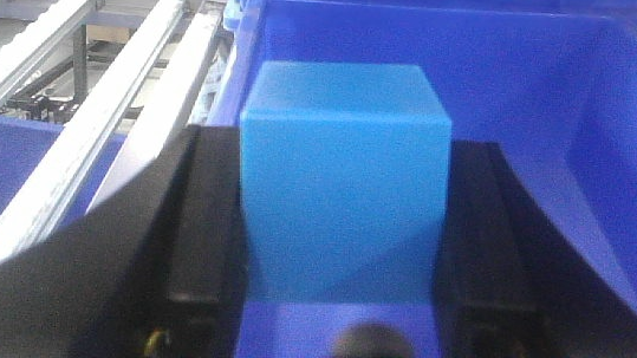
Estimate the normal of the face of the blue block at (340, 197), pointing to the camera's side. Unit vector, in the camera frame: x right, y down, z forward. (-0.03, 0.54, -0.84)
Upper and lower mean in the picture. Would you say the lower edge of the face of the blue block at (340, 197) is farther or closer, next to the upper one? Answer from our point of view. Farther.
